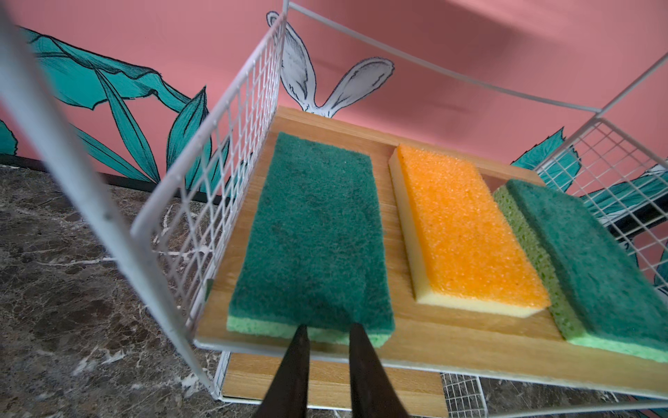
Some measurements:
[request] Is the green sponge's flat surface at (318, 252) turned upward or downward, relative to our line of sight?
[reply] up
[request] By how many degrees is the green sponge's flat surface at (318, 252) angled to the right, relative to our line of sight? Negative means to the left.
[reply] 11
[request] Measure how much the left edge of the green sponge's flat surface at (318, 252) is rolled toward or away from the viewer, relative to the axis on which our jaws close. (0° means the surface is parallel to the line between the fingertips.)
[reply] toward by 11°
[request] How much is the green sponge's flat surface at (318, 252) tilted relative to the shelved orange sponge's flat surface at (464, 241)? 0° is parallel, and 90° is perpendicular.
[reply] 2°
